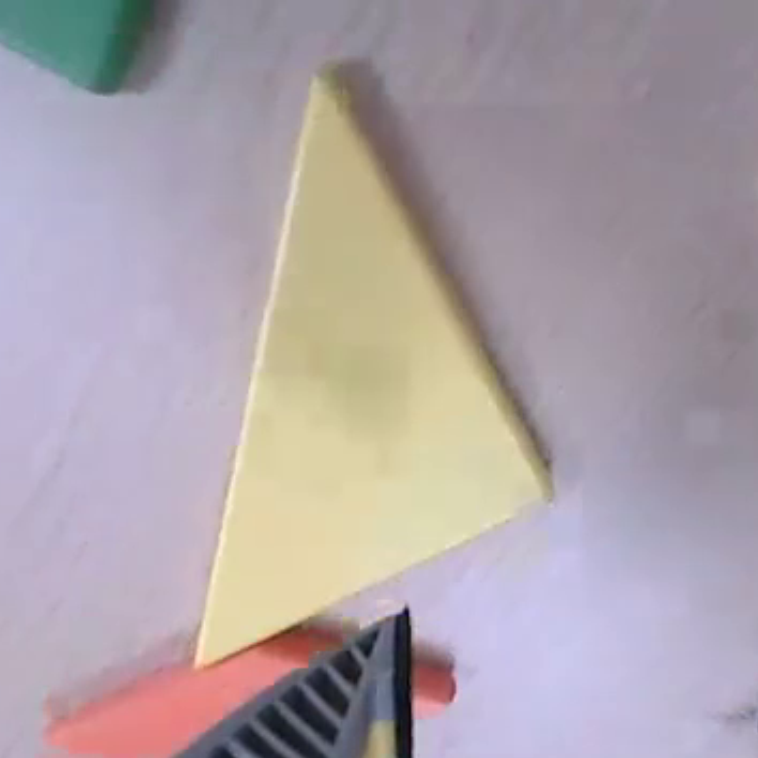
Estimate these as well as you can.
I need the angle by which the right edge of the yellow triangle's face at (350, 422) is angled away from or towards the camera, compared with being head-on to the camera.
6 deg towards
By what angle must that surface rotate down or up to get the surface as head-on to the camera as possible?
turn it 23 deg up
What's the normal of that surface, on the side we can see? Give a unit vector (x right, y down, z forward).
(-0.07, 0.35, -0.93)
